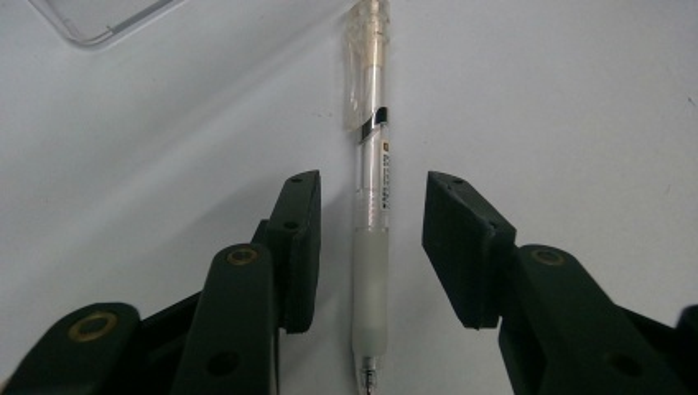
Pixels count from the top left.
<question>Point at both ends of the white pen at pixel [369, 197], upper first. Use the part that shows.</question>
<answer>[368, 0] and [370, 394]</answer>
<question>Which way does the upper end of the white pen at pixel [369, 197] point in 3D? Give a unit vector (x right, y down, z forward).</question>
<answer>x=0.01, y=-0.98, z=0.19</answer>
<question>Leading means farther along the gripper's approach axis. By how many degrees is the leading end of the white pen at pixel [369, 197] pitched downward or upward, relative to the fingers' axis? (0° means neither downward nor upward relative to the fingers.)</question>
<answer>upward by 62 degrees</answer>
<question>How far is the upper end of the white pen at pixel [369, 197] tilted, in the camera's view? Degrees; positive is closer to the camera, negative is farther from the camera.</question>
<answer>-14</answer>
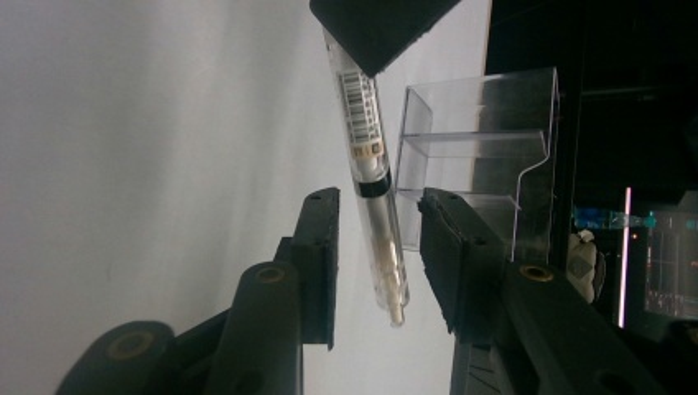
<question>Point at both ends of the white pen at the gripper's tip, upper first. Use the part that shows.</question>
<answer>[346, 27] and [399, 326]</answer>
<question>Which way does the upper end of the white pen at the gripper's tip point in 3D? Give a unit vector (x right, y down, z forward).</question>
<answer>x=-0.19, y=-0.90, z=-0.40</answer>
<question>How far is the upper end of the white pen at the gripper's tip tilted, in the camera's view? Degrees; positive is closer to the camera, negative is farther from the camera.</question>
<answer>26</answer>
